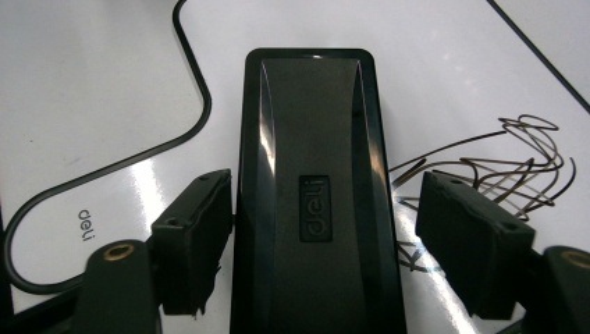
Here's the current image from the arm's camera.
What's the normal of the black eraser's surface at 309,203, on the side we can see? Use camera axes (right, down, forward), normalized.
[0.01, -0.34, -0.94]

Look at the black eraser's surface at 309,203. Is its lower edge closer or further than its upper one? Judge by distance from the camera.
Closer.

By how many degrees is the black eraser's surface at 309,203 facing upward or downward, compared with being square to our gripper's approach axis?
Up by 38°.

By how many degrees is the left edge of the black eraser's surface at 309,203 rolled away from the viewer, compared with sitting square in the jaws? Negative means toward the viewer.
0

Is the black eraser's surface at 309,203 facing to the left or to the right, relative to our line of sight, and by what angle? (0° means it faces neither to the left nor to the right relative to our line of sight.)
Right by 3°.

